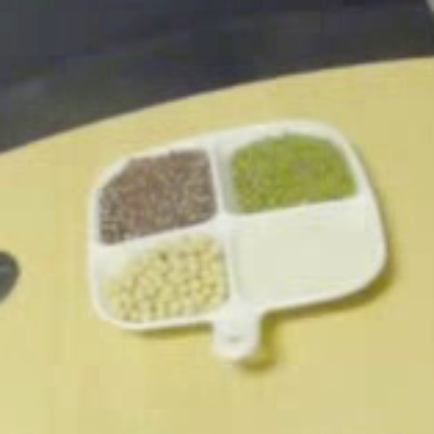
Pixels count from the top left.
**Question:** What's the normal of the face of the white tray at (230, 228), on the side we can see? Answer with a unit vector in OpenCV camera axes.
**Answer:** [-0.37, -0.67, -0.64]

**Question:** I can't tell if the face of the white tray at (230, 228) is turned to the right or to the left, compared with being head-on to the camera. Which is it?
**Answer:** Left.

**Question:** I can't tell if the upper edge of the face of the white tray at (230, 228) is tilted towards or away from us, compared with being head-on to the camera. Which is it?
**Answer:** Away.

